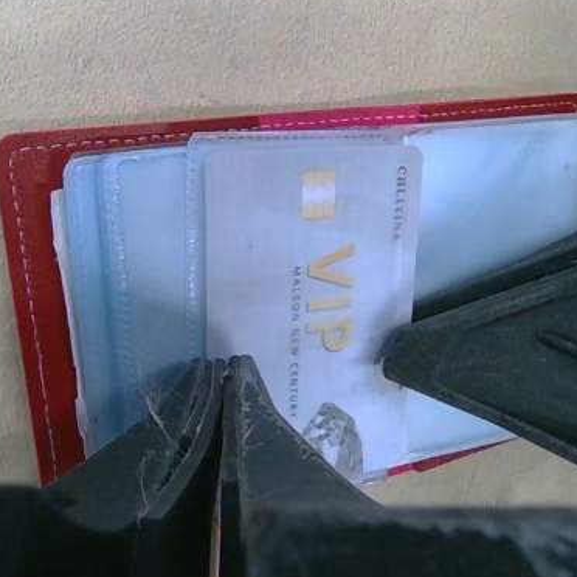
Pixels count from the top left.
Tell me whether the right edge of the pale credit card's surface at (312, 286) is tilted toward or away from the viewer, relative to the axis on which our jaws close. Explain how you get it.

Normal (right, down, forward): [0.41, 0.30, -0.86]
Line between the fingertips: [1.00, 0.00, 0.05]
Result: away

